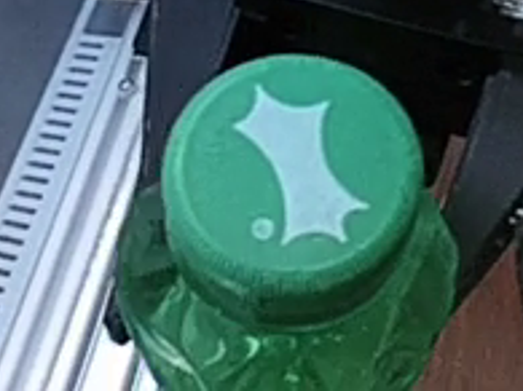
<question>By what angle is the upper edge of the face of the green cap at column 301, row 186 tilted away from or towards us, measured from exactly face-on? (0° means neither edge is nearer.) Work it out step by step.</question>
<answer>Normal (right, down, forward): [-0.03, -0.29, -0.96]
Result: 17° away</answer>
